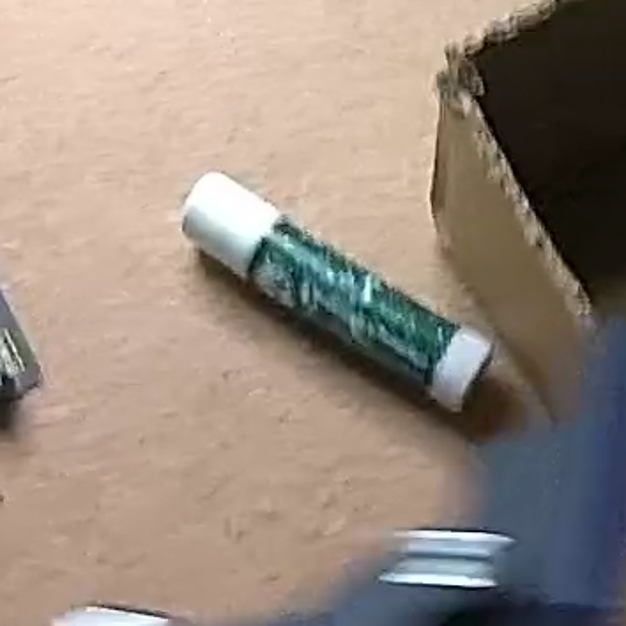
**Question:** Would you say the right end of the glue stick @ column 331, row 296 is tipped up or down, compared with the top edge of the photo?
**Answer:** down

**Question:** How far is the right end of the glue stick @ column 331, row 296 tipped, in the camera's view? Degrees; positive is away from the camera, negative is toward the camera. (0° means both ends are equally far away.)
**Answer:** -14

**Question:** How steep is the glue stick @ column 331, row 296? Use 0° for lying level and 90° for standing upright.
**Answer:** 0°

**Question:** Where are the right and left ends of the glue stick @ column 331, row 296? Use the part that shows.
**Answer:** column 481, row 391 and column 186, row 195

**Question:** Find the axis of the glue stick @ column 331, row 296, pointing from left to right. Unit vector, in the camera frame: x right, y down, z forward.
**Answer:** x=0.81, y=0.53, z=-0.25

